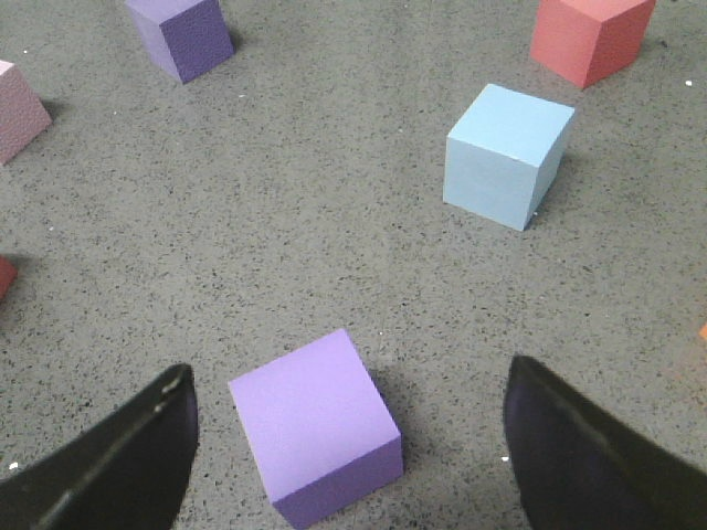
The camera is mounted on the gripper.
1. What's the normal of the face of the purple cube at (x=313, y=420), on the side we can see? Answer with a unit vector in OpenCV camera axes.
[-0.08, -0.57, -0.82]
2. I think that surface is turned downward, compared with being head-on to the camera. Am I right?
no
